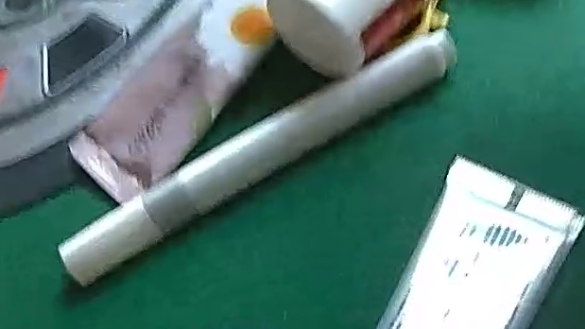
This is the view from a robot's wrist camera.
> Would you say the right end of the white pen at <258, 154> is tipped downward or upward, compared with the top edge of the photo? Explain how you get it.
Ends: right <456, 47>; left <67, 271>
Result: Upward.
